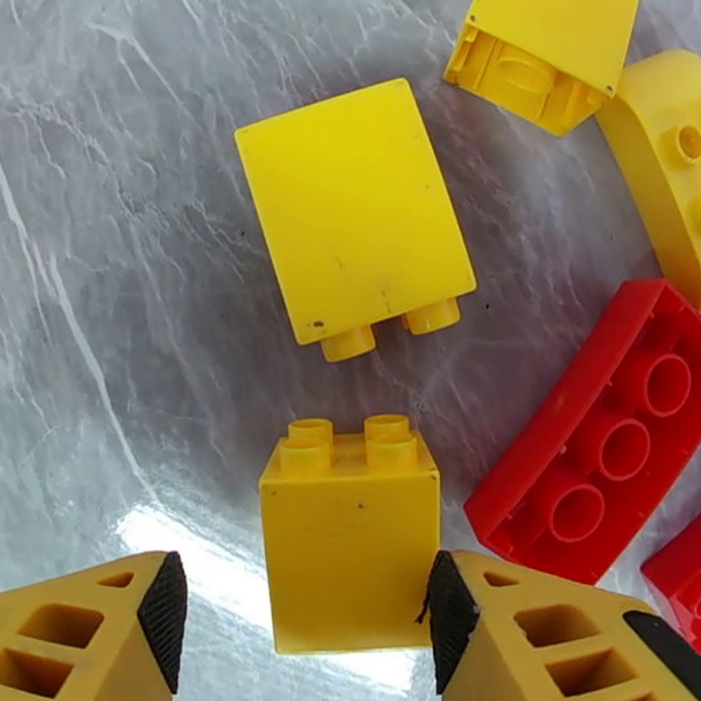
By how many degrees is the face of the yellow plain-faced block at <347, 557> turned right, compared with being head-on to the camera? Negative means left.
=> -1
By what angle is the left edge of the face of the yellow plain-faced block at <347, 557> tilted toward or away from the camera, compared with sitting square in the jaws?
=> away by 5°
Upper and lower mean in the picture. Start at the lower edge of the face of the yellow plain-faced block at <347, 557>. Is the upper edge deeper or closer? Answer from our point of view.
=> closer
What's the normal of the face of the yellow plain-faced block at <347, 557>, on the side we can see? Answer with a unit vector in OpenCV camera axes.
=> x=-0.01, y=0.10, z=-0.99
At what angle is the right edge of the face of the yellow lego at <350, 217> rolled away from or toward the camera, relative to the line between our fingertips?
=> toward by 5°
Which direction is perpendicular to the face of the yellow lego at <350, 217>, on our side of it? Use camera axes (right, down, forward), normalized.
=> x=-0.01, y=0.12, z=-0.99
